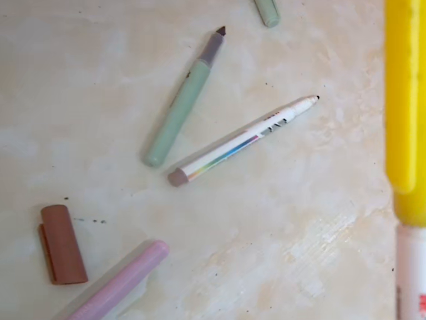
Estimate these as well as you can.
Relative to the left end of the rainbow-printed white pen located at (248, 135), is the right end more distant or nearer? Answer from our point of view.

more distant

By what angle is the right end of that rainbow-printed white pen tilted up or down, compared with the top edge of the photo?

30 degrees up

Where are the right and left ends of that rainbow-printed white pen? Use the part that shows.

(318, 95) and (169, 180)

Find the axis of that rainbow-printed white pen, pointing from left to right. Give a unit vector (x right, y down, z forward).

(0.79, -0.50, 0.35)

